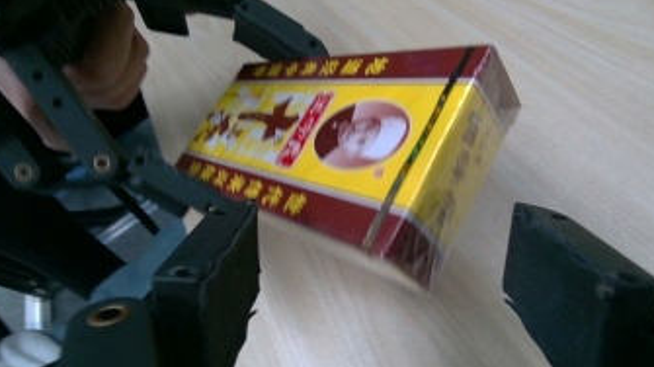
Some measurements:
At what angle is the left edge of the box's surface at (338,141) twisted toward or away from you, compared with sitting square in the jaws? 36° away
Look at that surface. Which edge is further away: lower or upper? Upper
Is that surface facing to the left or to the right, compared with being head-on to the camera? Left
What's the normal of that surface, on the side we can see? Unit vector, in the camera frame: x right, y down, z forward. [-0.60, -0.49, -0.64]
